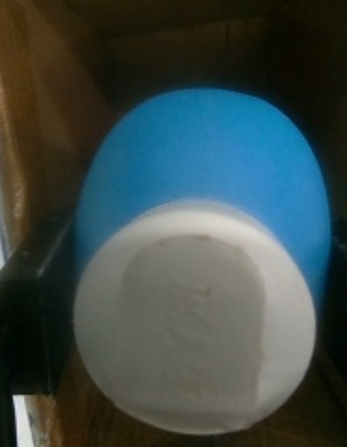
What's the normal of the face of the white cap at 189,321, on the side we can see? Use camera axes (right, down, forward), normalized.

[-0.03, 0.20, -0.98]

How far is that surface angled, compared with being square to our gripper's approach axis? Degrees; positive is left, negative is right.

5

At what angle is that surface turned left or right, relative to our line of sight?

0 degrees

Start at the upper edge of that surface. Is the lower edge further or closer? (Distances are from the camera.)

further

